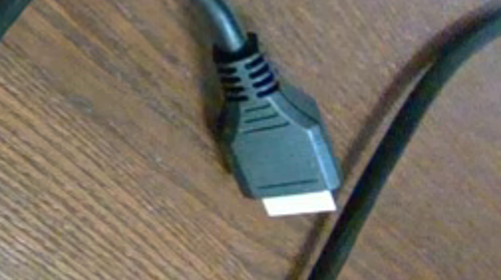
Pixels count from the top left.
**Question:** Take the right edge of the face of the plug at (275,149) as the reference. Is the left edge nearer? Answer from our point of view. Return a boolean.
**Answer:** true

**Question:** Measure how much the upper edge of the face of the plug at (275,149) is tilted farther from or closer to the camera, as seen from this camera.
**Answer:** 37 degrees closer

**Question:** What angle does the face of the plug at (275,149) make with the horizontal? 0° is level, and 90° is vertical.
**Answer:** 41 degrees

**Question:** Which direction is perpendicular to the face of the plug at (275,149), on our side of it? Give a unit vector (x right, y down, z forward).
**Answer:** (0.22, 0.58, -0.79)

